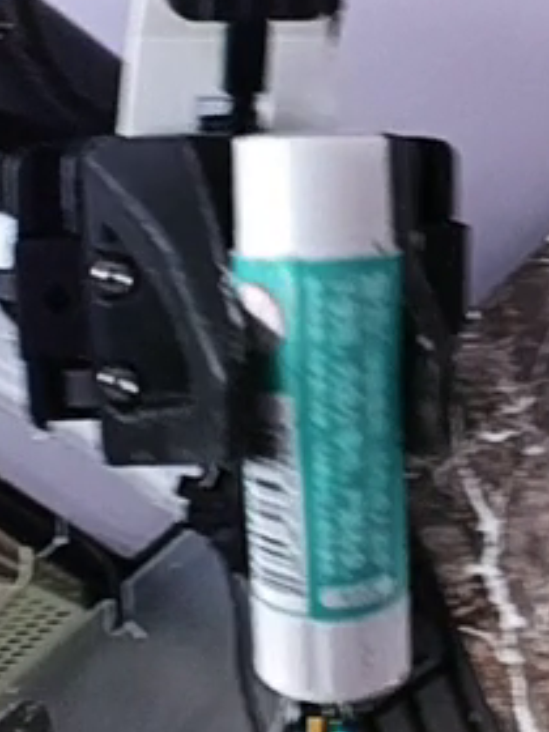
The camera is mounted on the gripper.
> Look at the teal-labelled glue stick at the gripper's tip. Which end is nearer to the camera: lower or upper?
the upper end
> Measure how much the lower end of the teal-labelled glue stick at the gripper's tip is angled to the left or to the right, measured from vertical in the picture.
to the right by 1°
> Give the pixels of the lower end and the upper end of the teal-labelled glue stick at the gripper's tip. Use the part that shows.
(334, 702) and (324, 132)
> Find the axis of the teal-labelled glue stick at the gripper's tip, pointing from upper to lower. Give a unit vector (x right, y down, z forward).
[0.02, 0.98, 0.18]
